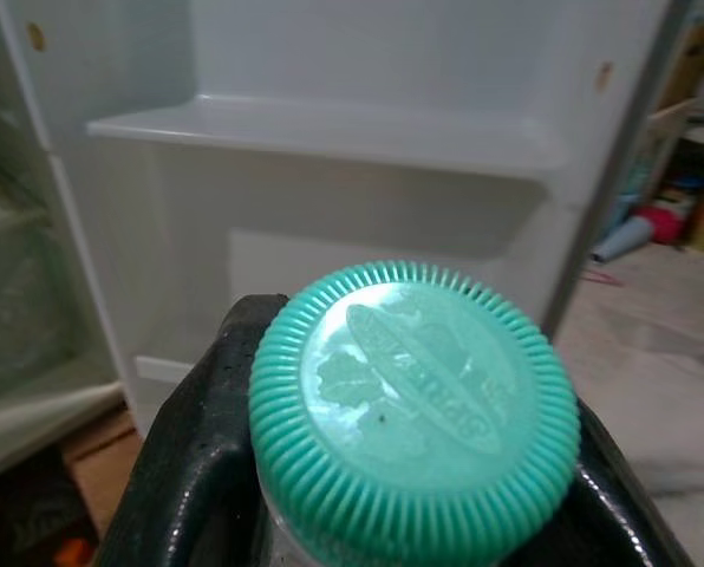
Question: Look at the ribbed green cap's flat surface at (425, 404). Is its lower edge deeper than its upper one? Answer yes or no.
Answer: No

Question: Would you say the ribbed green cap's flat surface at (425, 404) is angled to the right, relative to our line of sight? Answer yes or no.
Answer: Yes

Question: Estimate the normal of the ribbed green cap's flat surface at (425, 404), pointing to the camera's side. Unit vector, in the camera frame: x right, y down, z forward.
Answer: (0.15, -0.42, -0.90)

